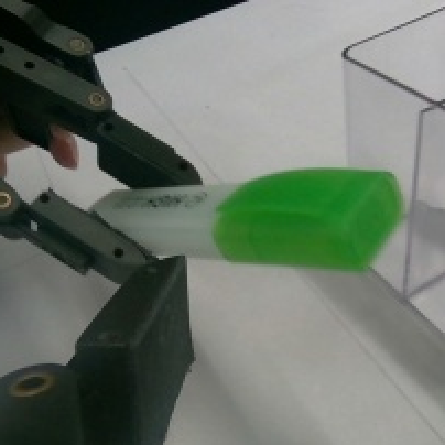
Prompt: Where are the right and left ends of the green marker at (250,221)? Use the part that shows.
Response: (401,220) and (94,222)

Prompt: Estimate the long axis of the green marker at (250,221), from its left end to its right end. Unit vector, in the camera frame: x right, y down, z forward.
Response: x=0.69, y=-0.01, z=-0.72

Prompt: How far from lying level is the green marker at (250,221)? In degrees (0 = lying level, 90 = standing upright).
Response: 20°.

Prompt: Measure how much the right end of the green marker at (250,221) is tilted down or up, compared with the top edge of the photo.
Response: 0°.

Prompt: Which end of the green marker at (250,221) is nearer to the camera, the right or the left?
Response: Right.

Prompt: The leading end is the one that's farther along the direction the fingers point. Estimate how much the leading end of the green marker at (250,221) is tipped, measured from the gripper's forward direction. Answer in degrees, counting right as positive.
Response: -51

